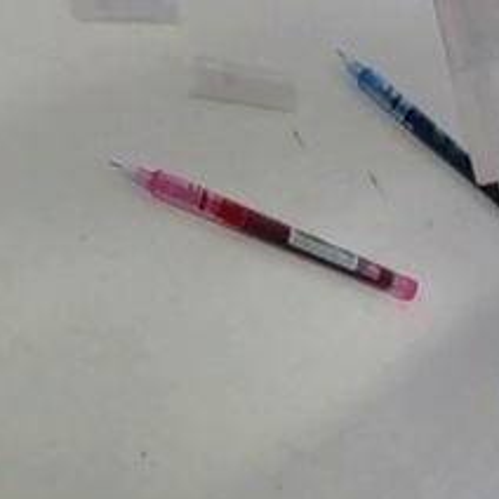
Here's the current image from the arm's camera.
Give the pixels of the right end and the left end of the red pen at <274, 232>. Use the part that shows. <417, 292> and <111, 163>
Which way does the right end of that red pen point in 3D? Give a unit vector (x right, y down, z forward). (0.92, 0.33, 0.20)
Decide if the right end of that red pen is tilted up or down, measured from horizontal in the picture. Down
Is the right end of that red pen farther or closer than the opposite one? Farther
